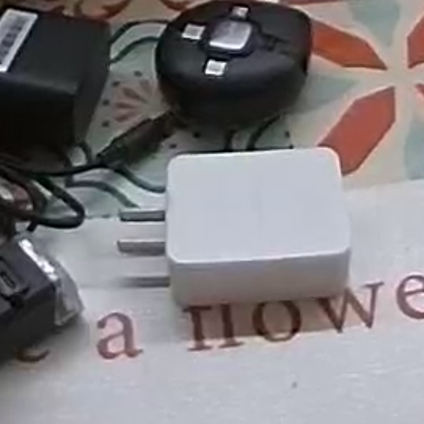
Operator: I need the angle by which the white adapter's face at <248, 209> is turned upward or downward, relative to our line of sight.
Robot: 38° up.
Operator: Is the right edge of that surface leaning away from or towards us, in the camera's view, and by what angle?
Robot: 1° towards.
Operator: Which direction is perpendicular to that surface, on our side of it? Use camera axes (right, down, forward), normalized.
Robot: x=-0.04, y=-0.61, z=-0.79
